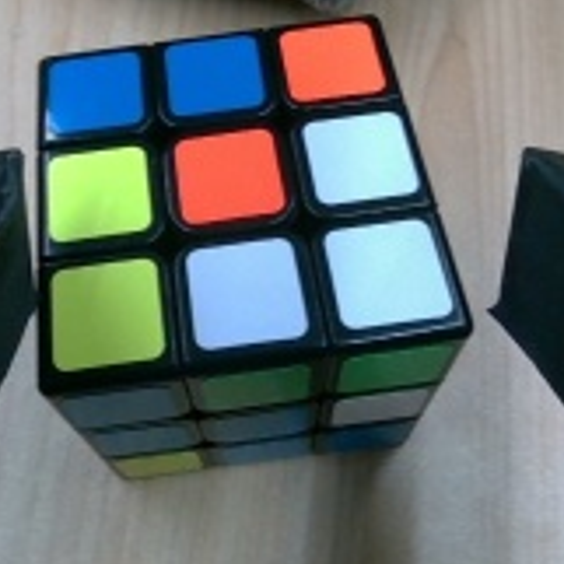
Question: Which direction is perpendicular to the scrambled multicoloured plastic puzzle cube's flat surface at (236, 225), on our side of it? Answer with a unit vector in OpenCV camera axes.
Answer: [0.00, -0.38, -0.92]

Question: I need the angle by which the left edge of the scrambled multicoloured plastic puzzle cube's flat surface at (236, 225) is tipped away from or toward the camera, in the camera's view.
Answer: 3° away

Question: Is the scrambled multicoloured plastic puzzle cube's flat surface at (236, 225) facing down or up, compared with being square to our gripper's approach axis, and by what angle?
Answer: 45° up

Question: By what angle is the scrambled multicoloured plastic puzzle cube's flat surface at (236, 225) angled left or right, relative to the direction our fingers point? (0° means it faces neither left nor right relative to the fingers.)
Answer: 6° left

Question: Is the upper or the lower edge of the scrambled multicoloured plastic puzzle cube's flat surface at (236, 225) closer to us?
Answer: lower

